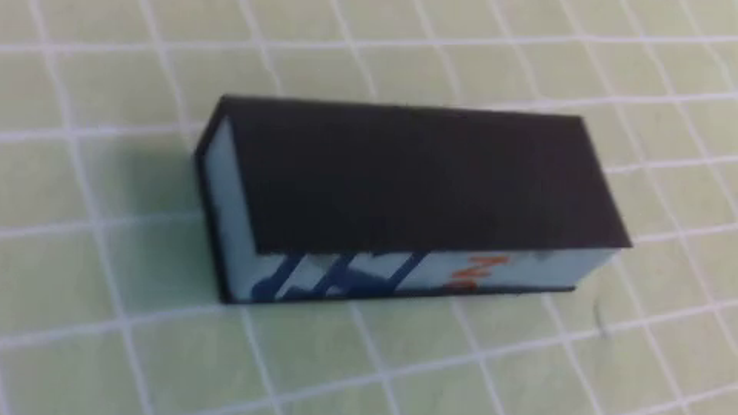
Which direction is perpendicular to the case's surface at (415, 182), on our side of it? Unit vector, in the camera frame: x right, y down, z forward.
(0.44, -0.52, -0.73)
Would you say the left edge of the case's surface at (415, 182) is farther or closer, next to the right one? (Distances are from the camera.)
closer
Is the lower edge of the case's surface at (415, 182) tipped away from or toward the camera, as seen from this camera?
toward
